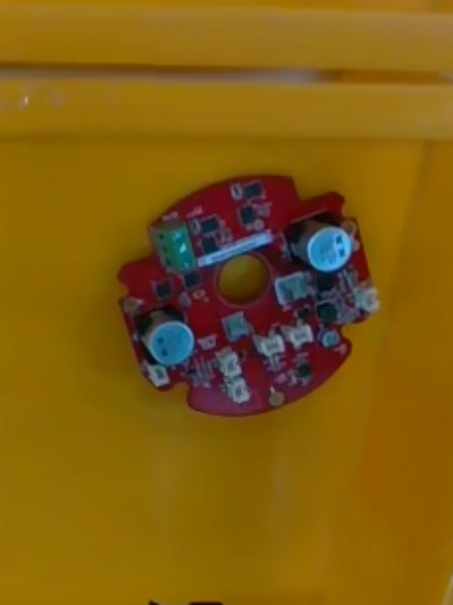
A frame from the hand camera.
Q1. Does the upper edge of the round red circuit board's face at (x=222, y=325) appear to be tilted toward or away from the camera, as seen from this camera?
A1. toward the camera

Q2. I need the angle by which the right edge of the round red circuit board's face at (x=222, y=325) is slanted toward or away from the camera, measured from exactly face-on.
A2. away from the camera by 20 degrees

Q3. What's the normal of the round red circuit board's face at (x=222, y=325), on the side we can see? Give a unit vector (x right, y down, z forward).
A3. [0.33, 0.28, -0.90]

